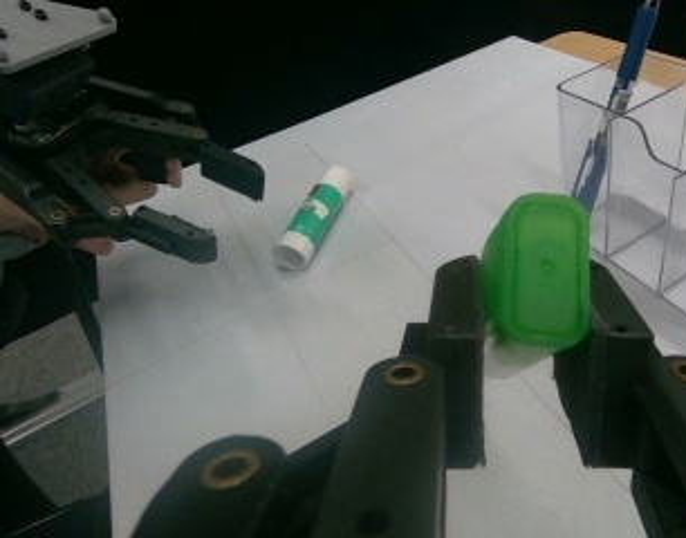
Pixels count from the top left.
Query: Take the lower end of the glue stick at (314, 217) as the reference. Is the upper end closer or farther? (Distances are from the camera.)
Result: farther
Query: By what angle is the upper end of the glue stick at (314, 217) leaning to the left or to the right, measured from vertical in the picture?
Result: right by 33°
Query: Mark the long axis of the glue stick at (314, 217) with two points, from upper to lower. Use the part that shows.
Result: (345, 169) and (282, 267)
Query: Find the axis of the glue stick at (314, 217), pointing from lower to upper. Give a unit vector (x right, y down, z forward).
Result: x=0.36, y=-0.71, z=0.60
